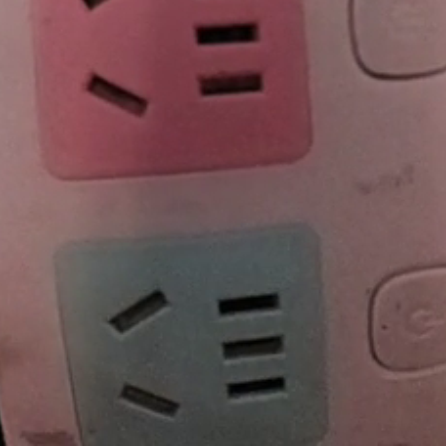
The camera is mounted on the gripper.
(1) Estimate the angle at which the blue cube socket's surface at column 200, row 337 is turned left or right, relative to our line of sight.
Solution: 2 degrees right
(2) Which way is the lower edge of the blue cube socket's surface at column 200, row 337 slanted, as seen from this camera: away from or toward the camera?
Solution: Away
